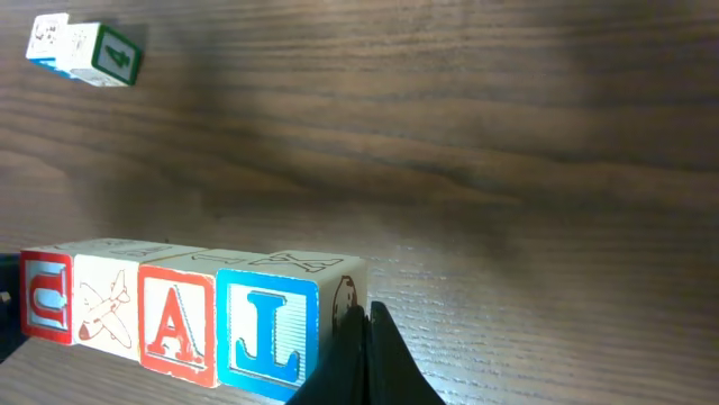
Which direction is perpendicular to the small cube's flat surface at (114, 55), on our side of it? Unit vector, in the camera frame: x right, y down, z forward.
[0.95, 0.09, -0.28]
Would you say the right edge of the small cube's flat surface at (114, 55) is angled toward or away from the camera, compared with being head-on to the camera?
away
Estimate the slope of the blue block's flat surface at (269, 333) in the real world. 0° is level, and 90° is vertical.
10°
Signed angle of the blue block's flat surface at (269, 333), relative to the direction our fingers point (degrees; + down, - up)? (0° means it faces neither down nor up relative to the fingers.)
-25
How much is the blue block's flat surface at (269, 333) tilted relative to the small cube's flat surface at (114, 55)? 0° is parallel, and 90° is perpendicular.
85°
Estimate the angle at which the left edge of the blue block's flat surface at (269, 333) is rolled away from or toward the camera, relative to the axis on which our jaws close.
22° away
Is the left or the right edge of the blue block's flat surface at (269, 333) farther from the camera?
left
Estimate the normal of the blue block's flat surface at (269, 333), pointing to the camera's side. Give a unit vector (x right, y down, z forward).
[-0.37, -0.01, -0.93]
